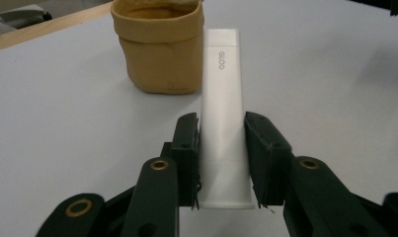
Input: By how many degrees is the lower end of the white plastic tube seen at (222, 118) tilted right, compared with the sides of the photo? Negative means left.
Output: 1
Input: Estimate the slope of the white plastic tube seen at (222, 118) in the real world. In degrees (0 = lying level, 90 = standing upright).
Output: 20°
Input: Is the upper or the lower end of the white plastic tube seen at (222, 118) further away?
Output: The upper end
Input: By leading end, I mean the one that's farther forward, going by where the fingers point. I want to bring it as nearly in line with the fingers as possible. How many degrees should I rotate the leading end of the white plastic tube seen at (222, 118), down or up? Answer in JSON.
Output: {"turn": "down", "degrees": 51}
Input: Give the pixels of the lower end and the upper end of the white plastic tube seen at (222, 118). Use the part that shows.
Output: (224, 208) and (221, 29)
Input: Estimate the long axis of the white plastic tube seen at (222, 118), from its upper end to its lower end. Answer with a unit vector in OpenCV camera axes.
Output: [-0.02, 0.93, -0.36]
